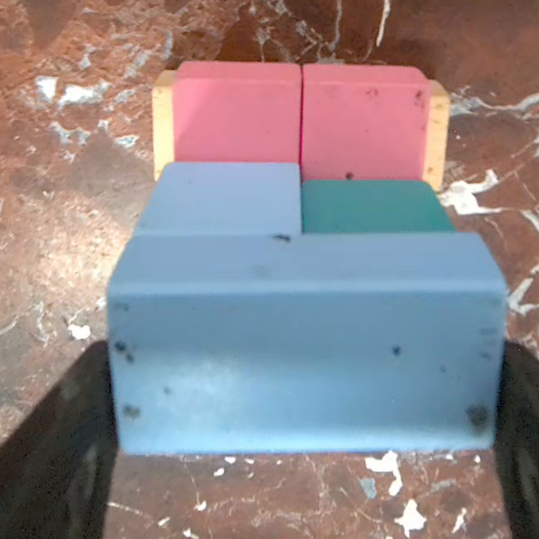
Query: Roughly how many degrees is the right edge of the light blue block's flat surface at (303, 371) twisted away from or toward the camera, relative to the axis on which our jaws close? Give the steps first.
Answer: Normal (right, down, forward): [-0.04, 0.53, -0.85]
Line between the fingertips: [1.00, 0.00, -0.04]
Result: 0°
